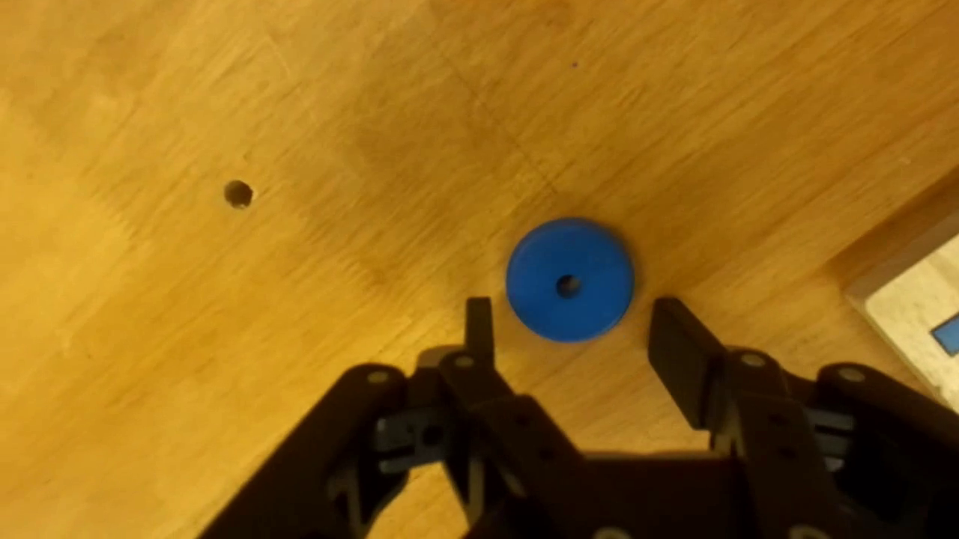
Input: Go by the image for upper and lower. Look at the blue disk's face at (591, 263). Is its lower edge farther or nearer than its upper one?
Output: farther
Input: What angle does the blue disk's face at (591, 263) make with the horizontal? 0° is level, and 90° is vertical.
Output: 3°
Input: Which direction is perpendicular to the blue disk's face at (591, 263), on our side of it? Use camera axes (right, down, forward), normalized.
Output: [-0.15, 0.20, -0.97]
